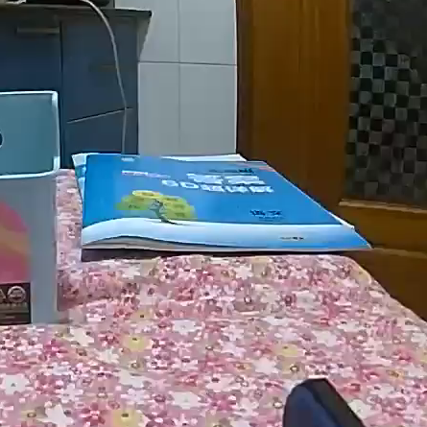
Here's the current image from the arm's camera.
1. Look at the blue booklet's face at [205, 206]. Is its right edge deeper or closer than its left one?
deeper
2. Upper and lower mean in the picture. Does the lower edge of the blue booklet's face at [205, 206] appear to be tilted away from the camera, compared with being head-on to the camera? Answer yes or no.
no
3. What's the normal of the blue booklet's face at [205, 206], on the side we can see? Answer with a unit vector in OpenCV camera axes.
(0.11, -0.96, -0.27)
